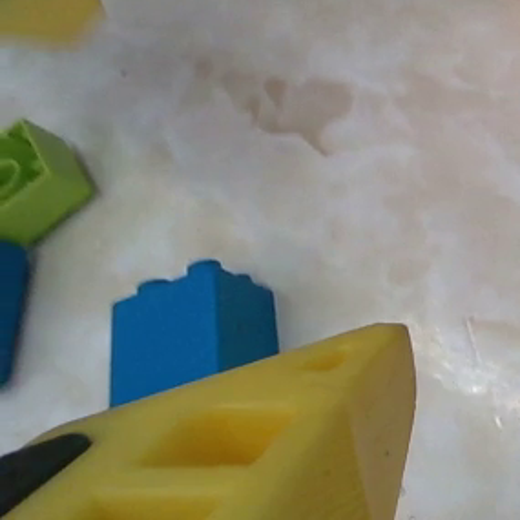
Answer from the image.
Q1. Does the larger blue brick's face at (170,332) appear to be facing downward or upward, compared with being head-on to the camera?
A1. Up

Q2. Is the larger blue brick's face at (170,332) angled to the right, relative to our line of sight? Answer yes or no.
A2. No

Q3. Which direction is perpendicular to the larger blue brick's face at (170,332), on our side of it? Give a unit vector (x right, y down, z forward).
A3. x=-0.54, y=-0.30, z=-0.79

